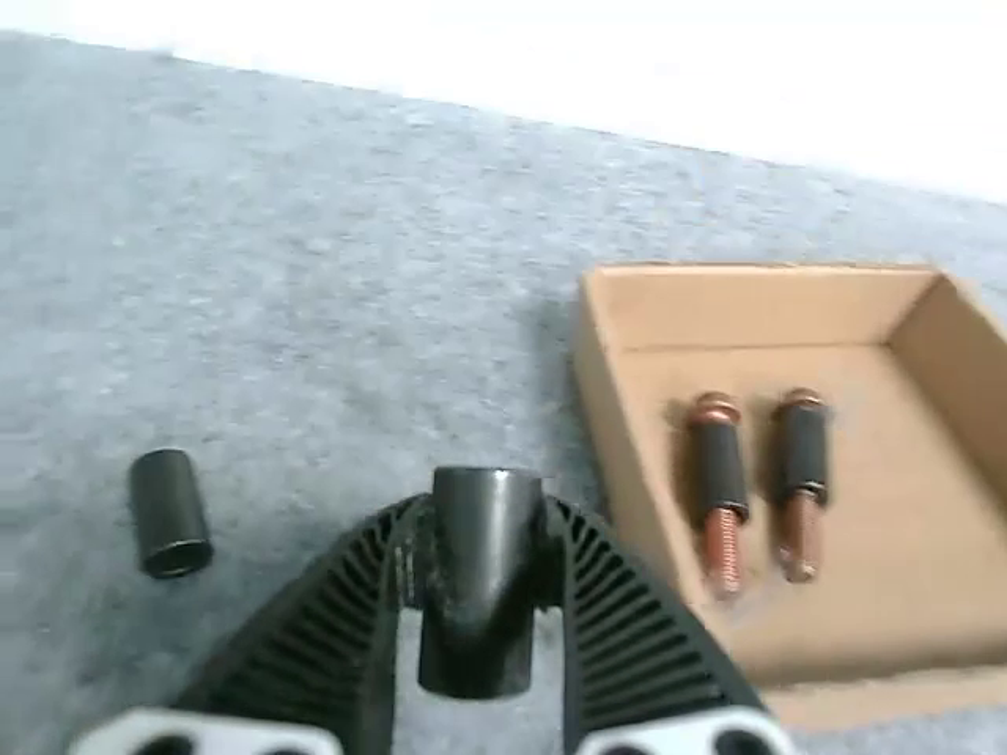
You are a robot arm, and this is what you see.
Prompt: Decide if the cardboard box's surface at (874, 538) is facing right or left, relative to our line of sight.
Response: right

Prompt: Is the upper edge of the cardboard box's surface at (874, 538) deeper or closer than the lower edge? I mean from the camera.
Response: deeper

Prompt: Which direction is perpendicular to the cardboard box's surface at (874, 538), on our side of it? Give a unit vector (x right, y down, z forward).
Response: [0.11, -0.69, -0.71]

